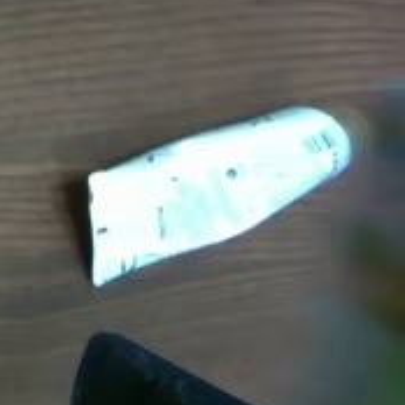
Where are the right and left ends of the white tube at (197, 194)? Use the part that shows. (343, 128) and (74, 250)
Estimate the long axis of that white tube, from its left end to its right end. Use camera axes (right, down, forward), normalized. [0.65, -0.38, 0.65]
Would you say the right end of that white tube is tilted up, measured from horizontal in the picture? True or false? True
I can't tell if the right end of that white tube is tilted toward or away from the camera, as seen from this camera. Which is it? Away
